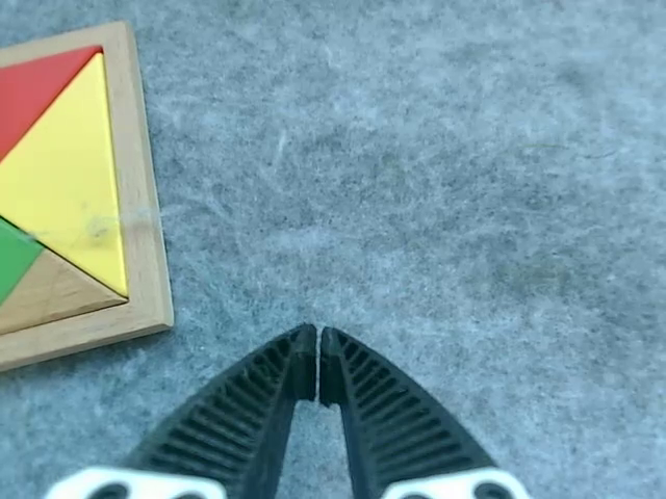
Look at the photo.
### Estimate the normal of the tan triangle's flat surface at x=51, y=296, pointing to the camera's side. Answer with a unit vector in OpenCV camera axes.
(-0.09, -0.28, -0.96)

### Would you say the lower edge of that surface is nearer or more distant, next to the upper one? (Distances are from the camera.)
nearer

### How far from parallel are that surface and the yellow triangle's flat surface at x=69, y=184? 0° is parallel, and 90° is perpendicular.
2°

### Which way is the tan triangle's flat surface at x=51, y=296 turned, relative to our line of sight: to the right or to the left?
left

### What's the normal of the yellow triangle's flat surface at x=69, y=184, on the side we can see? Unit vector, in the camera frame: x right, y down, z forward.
(-0.06, -0.29, -0.95)

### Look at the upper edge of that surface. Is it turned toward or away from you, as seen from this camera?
away

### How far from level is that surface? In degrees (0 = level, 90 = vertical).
2°

